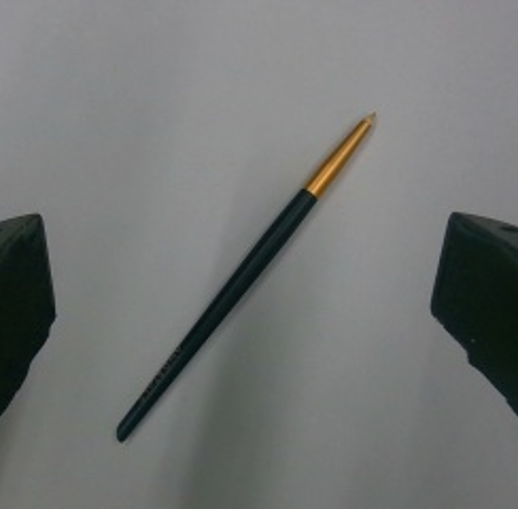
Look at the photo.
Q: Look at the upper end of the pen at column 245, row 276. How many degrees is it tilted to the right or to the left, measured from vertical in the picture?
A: to the right by 38°
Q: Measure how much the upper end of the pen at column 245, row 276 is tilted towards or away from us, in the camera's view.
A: away from us by 4°
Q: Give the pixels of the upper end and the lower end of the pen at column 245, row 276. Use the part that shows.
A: column 373, row 112 and column 117, row 437
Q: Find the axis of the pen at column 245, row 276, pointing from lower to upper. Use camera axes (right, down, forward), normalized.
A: x=0.61, y=-0.78, z=0.11
